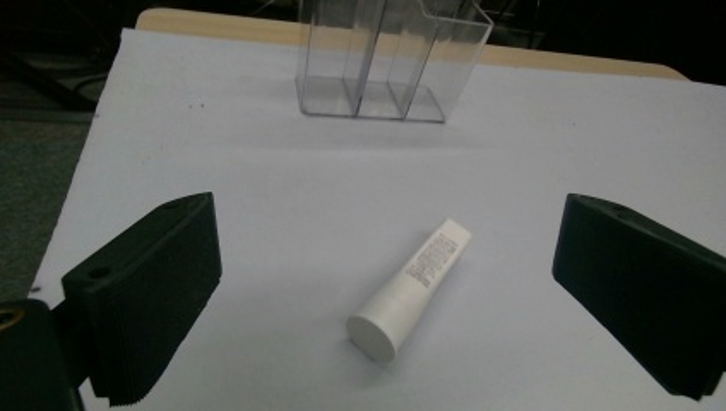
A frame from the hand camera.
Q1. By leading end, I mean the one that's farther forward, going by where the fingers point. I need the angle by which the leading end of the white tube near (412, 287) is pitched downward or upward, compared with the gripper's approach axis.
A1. upward by 17°

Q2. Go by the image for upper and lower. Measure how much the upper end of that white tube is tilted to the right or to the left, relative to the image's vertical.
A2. to the right by 38°

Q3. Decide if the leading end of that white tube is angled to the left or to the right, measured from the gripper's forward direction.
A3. to the right

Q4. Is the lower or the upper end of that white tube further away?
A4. the upper end

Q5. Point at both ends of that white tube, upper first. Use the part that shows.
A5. (460, 225) and (362, 351)

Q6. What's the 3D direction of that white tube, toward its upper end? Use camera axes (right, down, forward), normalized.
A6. (0.57, -0.47, 0.67)

